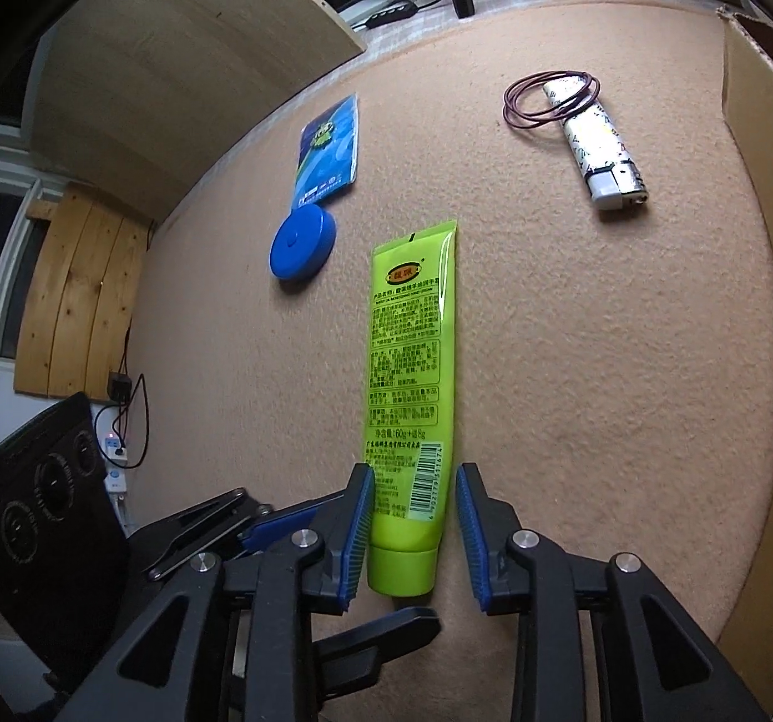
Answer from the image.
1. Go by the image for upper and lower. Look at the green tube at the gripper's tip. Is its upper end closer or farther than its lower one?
Farther.
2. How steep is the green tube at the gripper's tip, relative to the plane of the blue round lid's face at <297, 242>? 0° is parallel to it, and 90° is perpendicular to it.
7 degrees.
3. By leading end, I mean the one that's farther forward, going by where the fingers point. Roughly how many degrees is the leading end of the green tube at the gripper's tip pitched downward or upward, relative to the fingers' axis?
63 degrees up.
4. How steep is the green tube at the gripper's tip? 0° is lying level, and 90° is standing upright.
6 degrees.
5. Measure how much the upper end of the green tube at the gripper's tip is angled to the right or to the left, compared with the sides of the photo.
1 degree right.
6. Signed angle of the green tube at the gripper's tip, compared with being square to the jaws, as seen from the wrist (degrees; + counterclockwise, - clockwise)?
-1
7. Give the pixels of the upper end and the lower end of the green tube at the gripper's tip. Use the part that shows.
<414, 219> and <407, 596>
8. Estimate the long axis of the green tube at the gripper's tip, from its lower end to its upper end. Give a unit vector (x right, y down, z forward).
(0.04, -0.96, 0.29)
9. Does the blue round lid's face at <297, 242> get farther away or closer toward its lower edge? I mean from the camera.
Closer.
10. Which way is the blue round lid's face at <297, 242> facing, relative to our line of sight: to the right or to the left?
Left.
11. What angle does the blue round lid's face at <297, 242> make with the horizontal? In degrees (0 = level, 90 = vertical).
3 degrees.
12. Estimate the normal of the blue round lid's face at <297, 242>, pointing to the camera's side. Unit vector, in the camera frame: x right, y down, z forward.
(-0.56, -0.14, -0.82)
